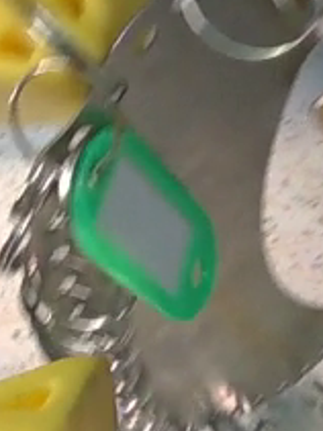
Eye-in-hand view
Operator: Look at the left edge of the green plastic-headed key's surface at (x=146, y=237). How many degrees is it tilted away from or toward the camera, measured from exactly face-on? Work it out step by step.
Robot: Normal (right, down, forward): x=0.73, y=0.16, z=-0.66
Result: 47° toward
